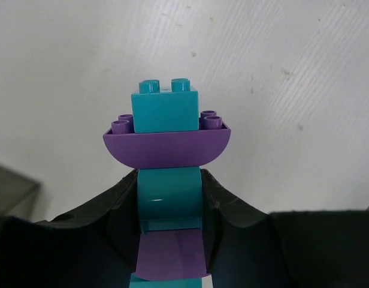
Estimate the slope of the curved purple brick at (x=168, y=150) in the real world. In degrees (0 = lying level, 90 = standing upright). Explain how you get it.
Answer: Ends: right (x=231, y=147); left (x=104, y=152)
Axis, left to right (right, down, forward): x=1.00, y=-0.04, z=0.04
Up: x=-0.03, y=0.30, z=-0.95
Result: 4°
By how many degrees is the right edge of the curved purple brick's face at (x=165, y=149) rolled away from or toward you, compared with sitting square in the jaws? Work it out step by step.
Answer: Normal (right, down, forward): x=0.05, y=0.40, z=-0.91
Line between the fingertips: x=1.00, y=-0.01, z=0.01
Result: 2° away from me
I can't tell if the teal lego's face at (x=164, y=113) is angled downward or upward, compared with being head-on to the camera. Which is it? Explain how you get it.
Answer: Normal (right, down, forward): x=0.05, y=0.28, z=-0.96
Result: downward
